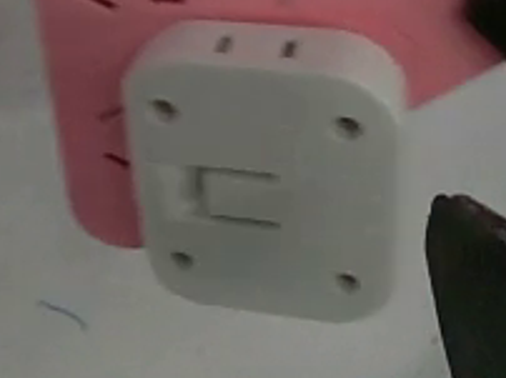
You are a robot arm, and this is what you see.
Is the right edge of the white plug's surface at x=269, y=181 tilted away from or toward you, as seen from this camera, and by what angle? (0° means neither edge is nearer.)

19 degrees toward me

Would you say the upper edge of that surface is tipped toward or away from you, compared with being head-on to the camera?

toward me

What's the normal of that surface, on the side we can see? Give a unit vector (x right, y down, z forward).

(-0.29, 0.54, -0.79)

